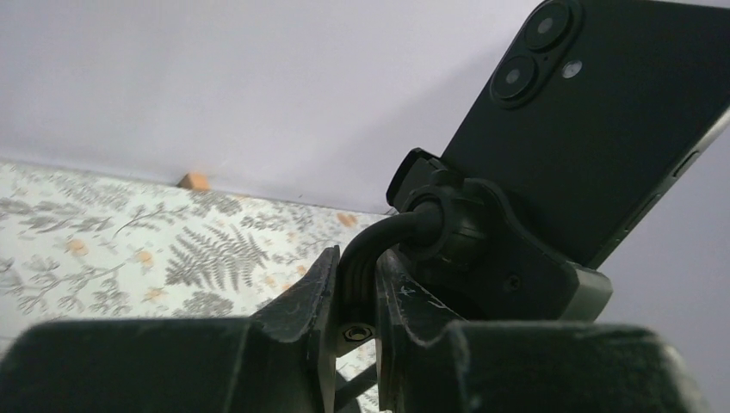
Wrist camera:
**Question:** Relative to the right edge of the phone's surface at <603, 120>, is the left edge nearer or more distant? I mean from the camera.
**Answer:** More distant.

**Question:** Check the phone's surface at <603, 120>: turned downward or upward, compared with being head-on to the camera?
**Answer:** Up.

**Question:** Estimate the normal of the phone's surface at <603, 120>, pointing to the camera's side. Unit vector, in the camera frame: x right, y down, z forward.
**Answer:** [-0.77, -0.14, -0.62]

